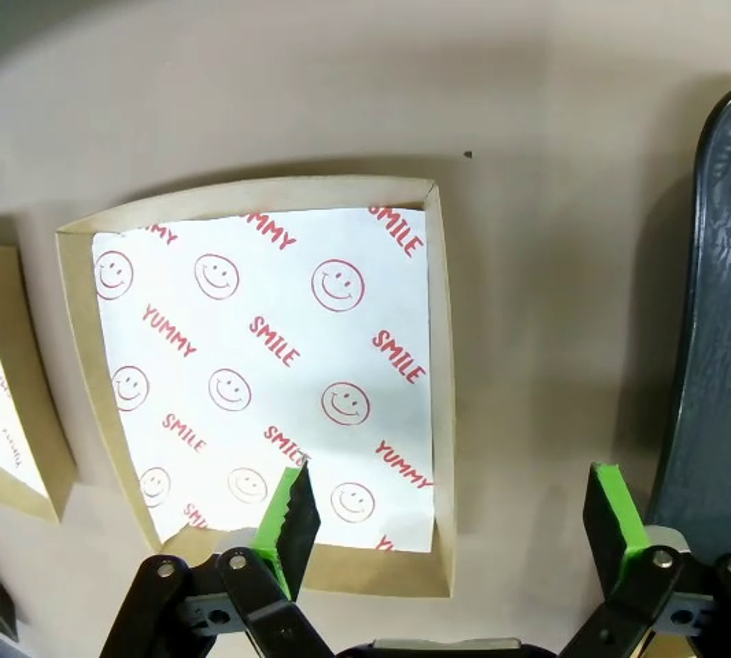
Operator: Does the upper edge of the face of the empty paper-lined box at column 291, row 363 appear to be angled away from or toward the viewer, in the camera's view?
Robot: toward the viewer
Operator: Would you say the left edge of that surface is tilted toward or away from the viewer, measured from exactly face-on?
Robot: away from the viewer
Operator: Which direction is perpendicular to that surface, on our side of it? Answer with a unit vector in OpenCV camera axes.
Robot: [-0.20, 0.34, -0.92]
